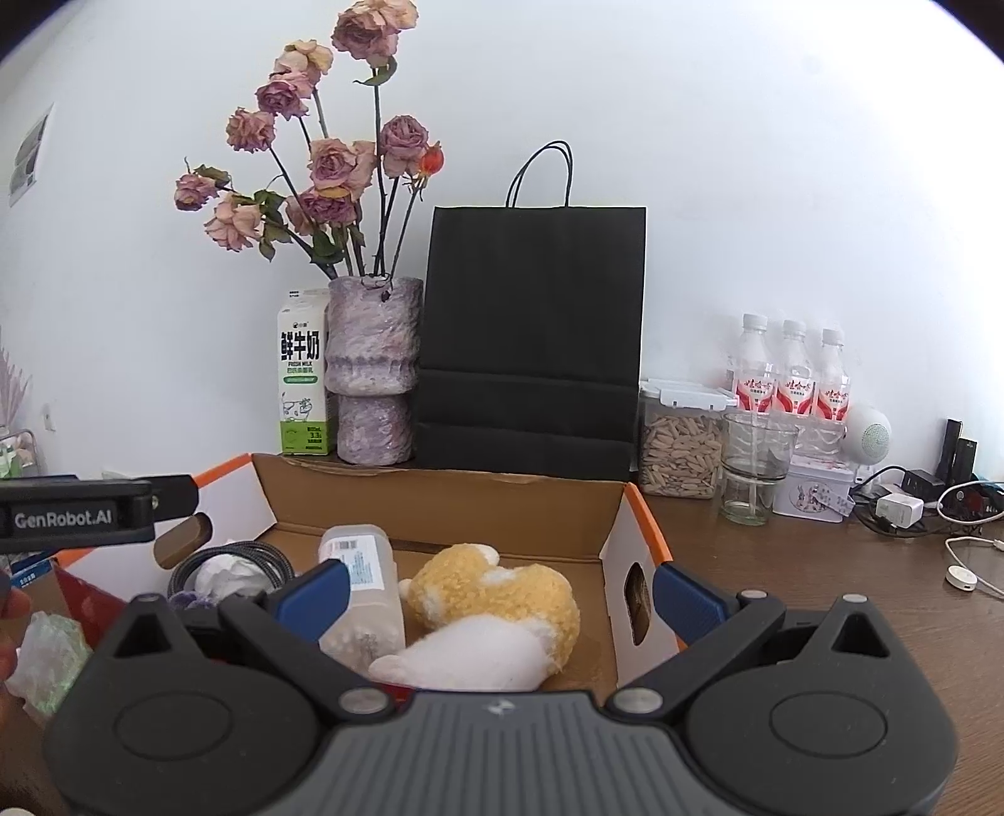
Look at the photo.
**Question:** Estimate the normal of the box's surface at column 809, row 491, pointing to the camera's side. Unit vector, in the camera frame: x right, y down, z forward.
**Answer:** x=-0.34, y=0.09, z=-0.94

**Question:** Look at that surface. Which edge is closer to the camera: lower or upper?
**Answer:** The upper edge

